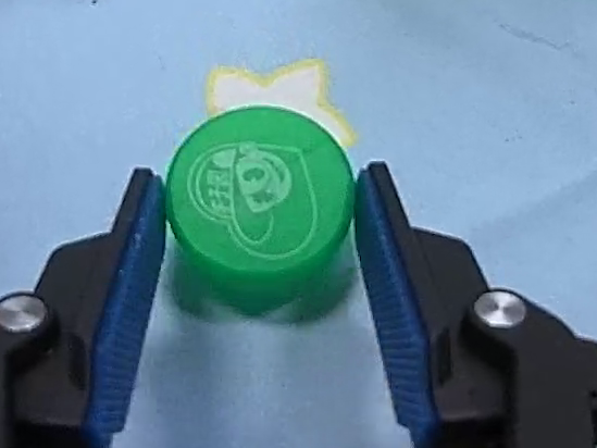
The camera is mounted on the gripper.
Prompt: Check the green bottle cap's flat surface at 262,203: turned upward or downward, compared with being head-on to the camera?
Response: Up

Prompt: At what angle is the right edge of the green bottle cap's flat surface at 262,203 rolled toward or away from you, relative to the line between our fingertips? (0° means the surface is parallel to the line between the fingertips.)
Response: Toward by 2 degrees

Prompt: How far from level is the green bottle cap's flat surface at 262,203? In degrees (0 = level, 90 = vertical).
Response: 3 degrees

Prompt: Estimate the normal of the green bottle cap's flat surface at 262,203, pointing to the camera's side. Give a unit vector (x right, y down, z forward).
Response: [0.01, -0.28, -0.96]

